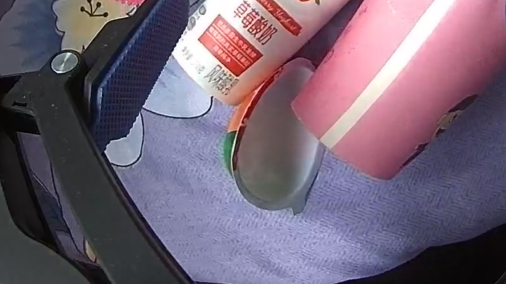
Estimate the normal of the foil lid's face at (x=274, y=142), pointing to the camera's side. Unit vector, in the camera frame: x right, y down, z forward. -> (0.68, 0.24, -0.69)
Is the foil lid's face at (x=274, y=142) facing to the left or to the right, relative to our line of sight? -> right
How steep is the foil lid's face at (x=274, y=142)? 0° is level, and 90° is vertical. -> 58 deg
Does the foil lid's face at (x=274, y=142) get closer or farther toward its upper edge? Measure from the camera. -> closer
